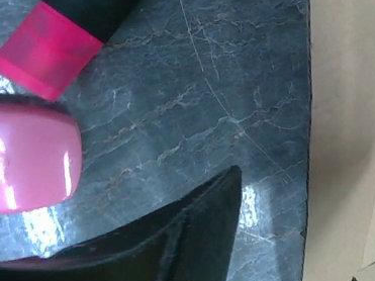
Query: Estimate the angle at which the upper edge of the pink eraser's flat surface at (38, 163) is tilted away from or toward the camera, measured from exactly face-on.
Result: 21 degrees toward
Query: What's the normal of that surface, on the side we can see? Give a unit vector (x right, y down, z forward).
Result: [0.32, 0.32, -0.89]
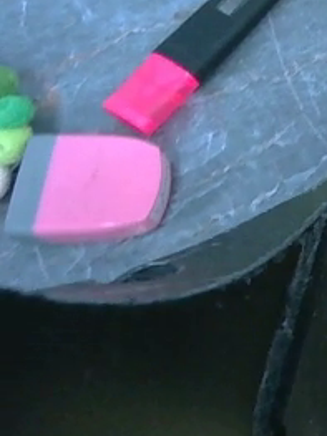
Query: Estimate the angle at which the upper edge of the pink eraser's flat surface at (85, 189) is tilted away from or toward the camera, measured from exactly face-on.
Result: 15 degrees away
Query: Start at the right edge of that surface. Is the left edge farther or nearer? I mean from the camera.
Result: farther
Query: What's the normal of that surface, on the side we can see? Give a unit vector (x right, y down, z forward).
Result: [-0.21, -0.21, -0.95]
